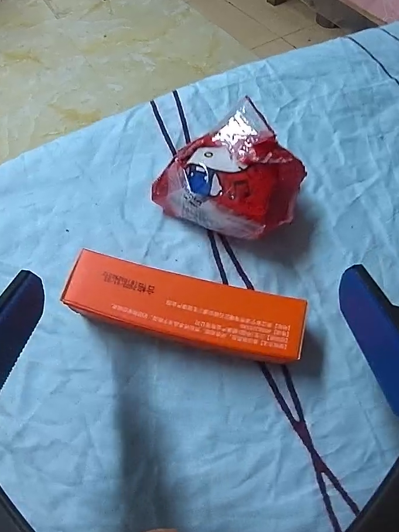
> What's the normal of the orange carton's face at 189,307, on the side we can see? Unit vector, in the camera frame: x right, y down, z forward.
[0.00, -0.32, -0.95]
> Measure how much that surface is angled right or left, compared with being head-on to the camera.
2° left
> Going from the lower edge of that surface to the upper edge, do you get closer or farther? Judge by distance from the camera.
farther
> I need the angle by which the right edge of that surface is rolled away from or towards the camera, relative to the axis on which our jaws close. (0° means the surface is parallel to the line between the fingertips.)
2° towards
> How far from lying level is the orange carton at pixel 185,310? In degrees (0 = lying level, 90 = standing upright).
1°
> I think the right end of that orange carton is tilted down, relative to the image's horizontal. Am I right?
yes
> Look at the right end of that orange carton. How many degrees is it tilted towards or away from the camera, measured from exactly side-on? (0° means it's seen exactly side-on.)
6° towards
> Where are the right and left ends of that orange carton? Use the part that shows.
306,335 and 67,275
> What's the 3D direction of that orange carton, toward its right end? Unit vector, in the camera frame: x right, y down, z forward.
[0.97, 0.23, -0.08]
